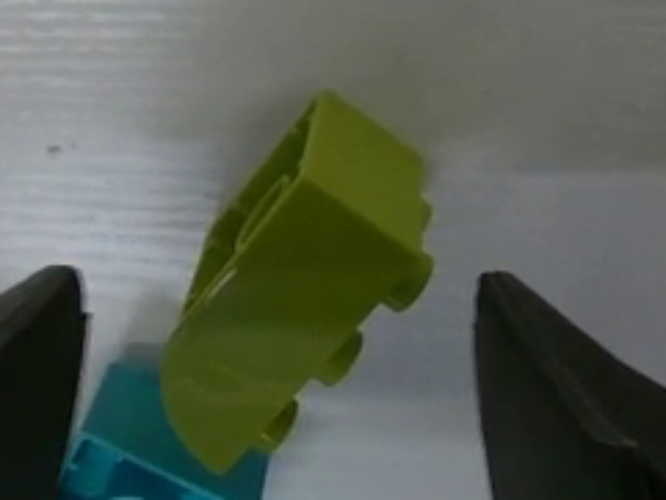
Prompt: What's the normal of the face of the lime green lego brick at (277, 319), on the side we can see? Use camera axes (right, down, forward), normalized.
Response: x=-0.13, y=0.50, z=-0.85

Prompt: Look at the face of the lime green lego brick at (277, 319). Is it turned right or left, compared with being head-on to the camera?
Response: Left.

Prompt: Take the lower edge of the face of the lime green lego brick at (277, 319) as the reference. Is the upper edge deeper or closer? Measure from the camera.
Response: Closer.

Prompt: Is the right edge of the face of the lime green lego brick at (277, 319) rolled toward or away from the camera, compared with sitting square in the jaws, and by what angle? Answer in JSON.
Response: {"direction": "toward", "degrees": 7}

